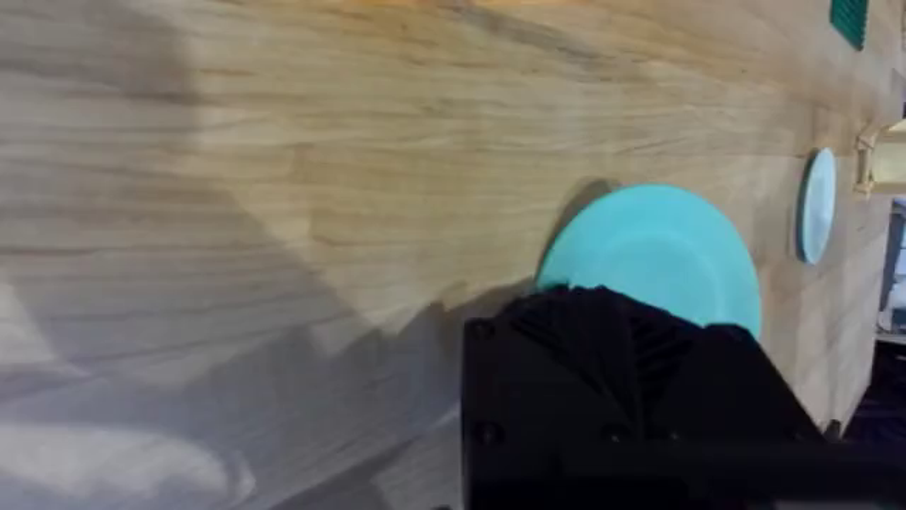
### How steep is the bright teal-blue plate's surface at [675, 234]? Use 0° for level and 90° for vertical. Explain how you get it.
Normal (right, down, forward): (0.21, 0.20, -0.96)
Up: (0.70, 0.10, -0.70)
Result: 33°

